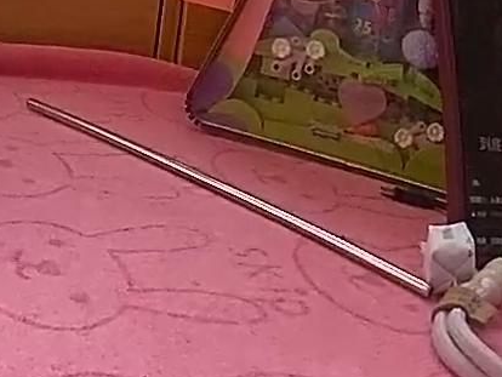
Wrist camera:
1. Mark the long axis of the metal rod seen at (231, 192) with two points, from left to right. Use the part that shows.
(26, 102) and (429, 292)
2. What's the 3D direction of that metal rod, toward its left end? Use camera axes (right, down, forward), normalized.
x=-0.79, y=-0.35, z=0.50
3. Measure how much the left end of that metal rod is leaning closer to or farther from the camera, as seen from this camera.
farther by 33 deg
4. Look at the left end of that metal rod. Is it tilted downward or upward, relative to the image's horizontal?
up
